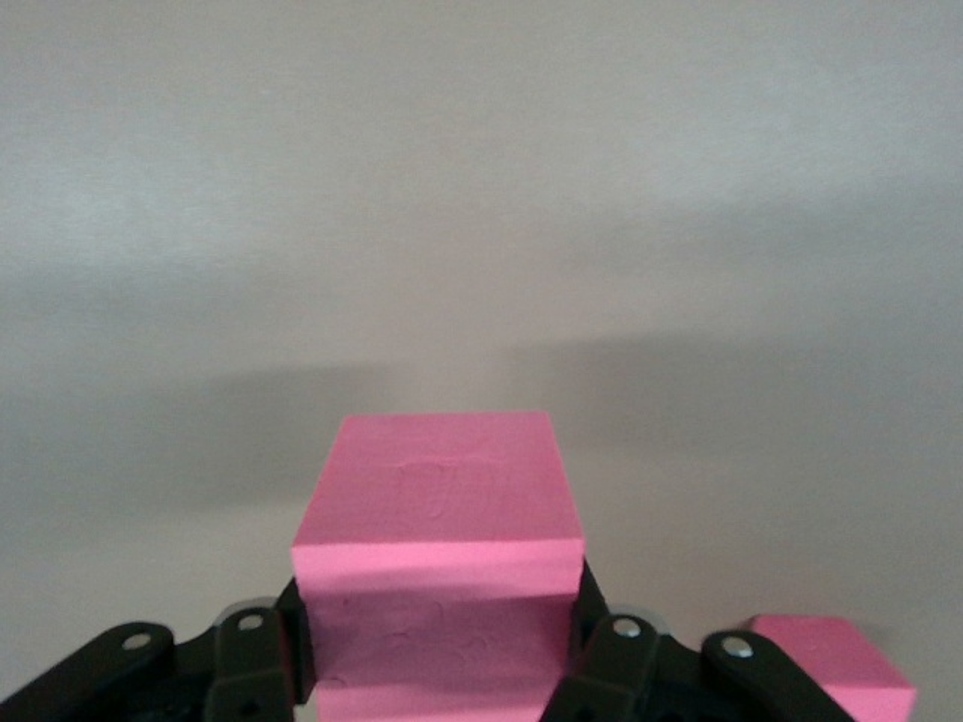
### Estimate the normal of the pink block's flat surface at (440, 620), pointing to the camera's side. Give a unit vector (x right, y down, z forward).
(0.02, 0.30, -0.95)

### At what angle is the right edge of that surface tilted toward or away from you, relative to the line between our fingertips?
1° away from me

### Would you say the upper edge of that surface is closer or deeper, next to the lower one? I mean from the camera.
closer

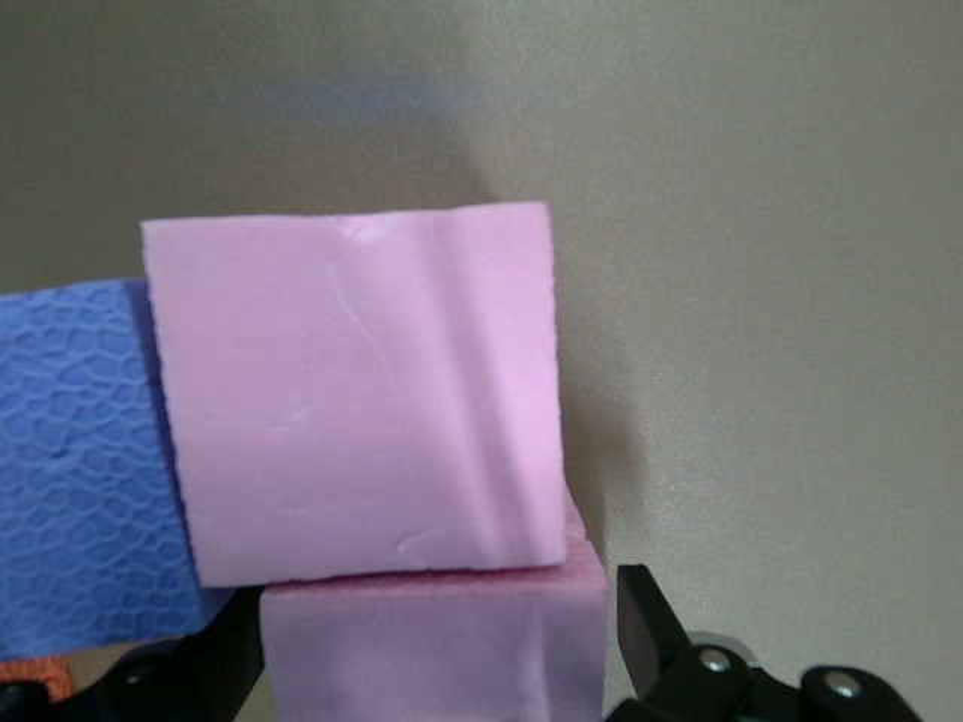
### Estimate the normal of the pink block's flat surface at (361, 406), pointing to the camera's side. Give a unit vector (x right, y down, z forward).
(0.02, 0.14, -0.99)

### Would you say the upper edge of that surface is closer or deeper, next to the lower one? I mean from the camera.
closer

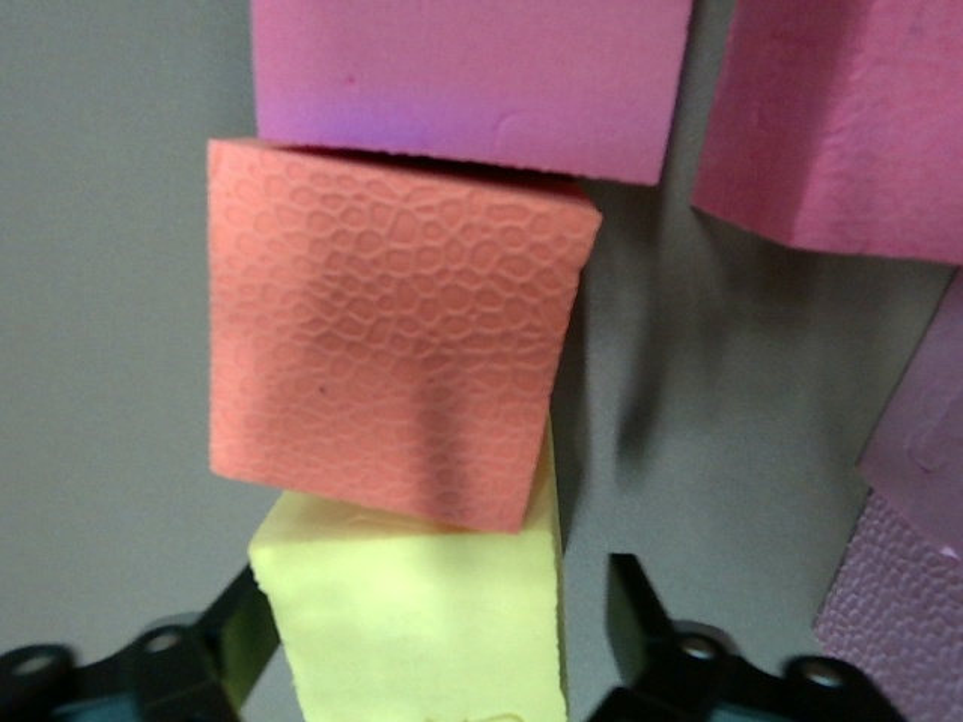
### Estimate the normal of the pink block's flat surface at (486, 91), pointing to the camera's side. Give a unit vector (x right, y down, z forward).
(-0.08, 0.41, -0.91)

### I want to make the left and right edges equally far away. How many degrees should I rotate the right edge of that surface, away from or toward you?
turn it 4° away from me

